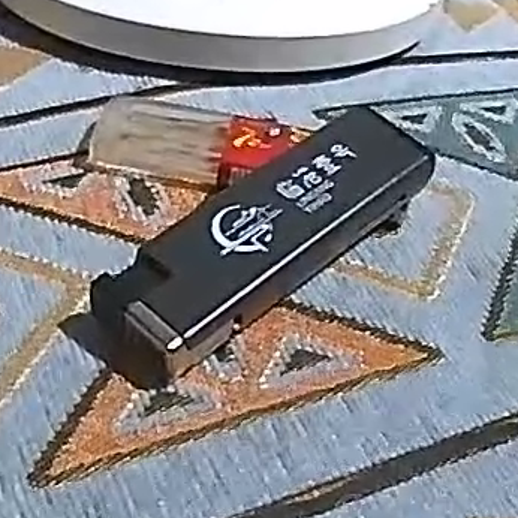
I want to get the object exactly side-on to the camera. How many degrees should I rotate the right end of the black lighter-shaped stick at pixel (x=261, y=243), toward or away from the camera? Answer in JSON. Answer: {"turn": "toward", "degrees": 35}
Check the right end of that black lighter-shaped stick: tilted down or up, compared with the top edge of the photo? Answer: Up.
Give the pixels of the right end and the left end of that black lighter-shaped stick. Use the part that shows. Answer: (x=419, y=129) and (x=105, y=361)
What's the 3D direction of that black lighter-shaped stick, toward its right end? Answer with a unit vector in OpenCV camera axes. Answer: [0.67, -0.51, 0.53]
